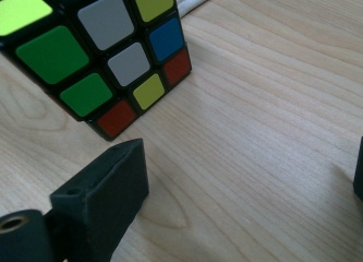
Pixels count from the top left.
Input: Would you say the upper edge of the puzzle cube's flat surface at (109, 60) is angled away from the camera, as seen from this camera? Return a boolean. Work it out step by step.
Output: Normal (right, down, forward): x=0.67, y=0.50, z=-0.55
Result: False
